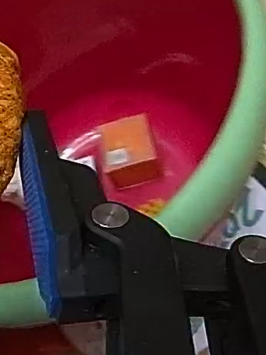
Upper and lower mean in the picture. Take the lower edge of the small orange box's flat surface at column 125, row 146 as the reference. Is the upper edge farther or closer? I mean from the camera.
farther
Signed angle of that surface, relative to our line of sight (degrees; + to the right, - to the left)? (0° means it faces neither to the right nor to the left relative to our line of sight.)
-12
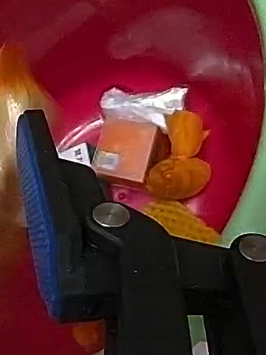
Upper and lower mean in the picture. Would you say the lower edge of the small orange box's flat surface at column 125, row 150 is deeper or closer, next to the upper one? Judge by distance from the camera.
closer
